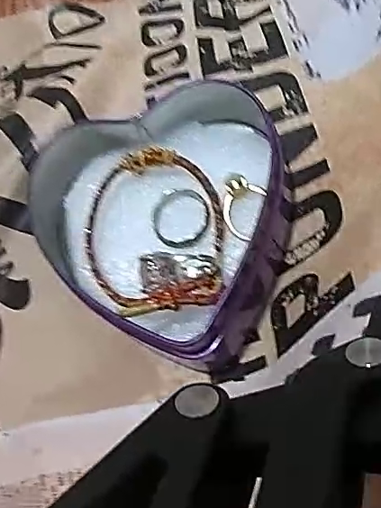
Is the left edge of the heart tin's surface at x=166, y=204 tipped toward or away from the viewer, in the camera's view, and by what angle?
Away from the viewer by 20 degrees.
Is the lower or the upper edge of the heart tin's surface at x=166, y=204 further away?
The upper edge.
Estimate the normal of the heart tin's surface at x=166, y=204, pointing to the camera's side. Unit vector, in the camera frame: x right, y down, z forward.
(-0.27, -0.38, -0.88)
